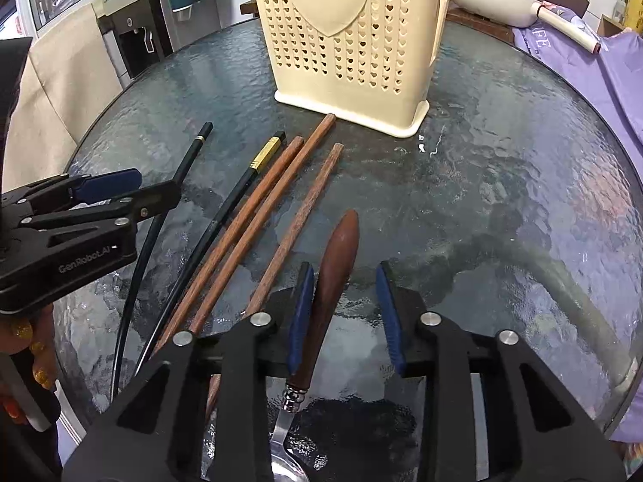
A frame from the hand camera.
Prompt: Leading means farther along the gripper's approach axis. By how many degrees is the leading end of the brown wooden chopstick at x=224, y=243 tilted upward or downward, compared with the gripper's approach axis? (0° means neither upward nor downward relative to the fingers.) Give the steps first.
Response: Ends: upper x=303, y=138; lower x=158, y=353
Axis, lower to upper (right, down, forward): x=0.44, y=-0.81, z=0.38
Fingers: x=0.08, y=-0.40, z=0.91
Result: 40 degrees up

